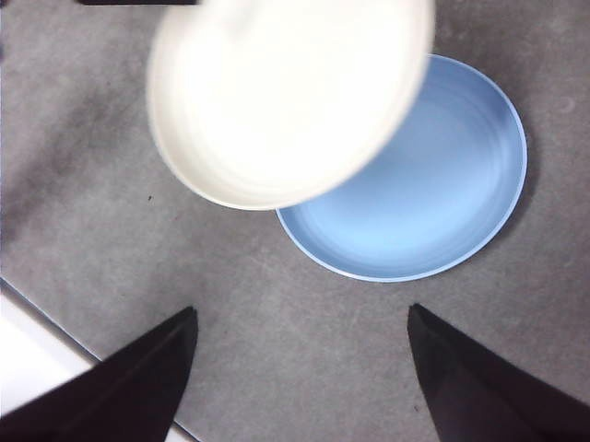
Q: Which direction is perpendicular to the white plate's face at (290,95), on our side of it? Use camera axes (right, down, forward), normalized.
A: (-0.42, 0.04, -0.91)
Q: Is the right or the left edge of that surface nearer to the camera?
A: the right edge
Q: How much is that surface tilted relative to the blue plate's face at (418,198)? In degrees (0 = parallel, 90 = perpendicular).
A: 20°
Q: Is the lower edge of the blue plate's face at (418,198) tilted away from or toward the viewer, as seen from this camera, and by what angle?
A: toward the viewer by 21°
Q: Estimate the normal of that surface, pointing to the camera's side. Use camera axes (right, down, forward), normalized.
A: (-0.35, -0.31, -0.89)
